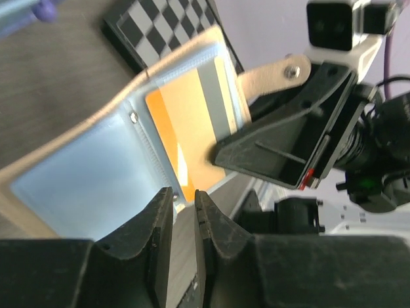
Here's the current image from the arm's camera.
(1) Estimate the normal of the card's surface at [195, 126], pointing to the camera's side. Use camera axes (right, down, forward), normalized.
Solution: [0.56, 0.38, -0.73]
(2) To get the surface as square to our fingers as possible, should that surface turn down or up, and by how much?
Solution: turn it down by 23°
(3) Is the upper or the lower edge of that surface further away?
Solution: lower
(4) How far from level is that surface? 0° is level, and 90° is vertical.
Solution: 39°
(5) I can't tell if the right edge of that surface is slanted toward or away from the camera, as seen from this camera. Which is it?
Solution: away
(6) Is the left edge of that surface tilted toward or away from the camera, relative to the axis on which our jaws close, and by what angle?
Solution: toward by 31°
